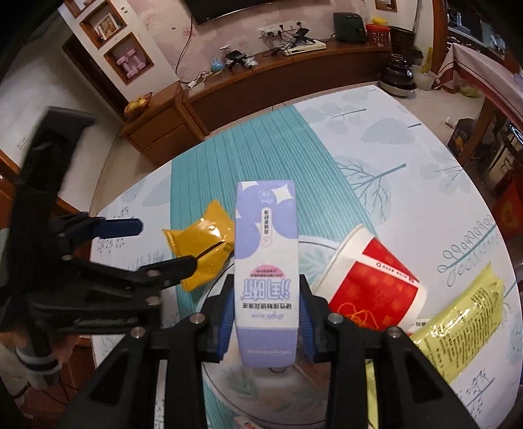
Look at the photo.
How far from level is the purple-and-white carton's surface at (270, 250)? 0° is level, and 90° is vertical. 16°.
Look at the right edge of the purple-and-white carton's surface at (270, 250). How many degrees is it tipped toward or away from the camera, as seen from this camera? 2° toward.
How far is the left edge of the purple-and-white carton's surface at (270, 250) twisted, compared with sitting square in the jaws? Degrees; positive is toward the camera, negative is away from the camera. -4
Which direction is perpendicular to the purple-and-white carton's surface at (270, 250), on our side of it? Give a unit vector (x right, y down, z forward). (-0.08, -0.30, -0.95)
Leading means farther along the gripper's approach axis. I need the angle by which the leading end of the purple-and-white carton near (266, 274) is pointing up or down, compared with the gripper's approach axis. 64° up.
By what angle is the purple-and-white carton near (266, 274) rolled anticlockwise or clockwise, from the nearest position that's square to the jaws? 1° anticlockwise.
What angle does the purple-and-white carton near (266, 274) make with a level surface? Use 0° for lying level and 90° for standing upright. 12°.
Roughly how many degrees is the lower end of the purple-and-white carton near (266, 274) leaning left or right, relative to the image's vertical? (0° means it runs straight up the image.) 1° right.
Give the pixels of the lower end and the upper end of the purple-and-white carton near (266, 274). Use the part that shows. (268, 367) and (265, 180)
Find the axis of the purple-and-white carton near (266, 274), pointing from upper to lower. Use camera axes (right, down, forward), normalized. (0.01, 0.97, -0.26)
